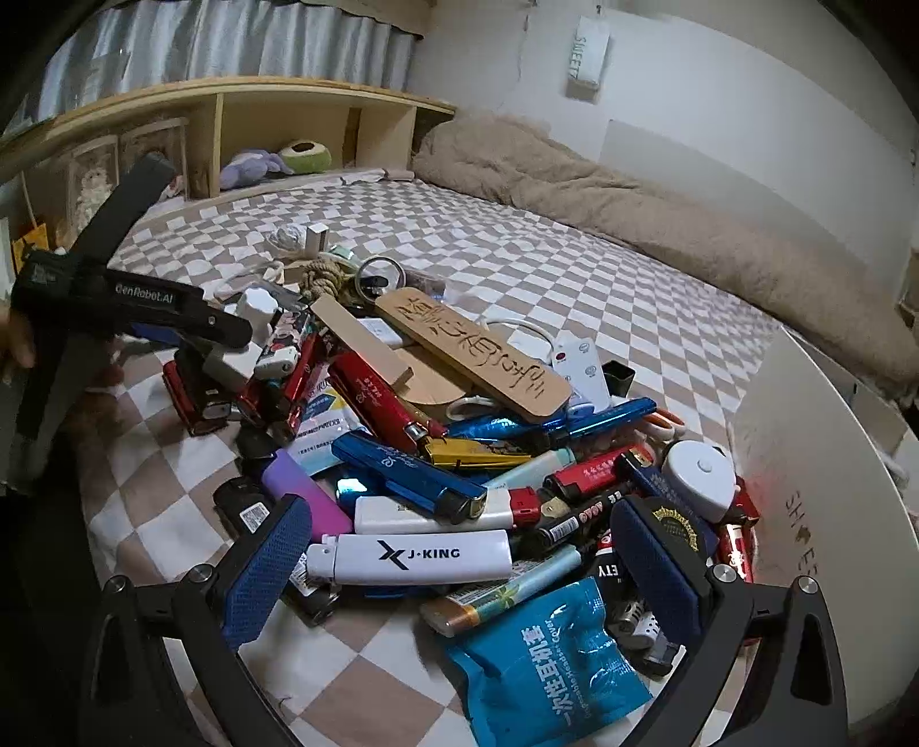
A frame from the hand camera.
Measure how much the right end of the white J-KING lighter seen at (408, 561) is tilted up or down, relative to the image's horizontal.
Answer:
1° up
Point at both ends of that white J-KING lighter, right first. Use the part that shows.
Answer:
(511, 554) and (305, 559)
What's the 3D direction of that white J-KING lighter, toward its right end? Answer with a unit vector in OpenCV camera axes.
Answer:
(0.99, -0.01, 0.11)
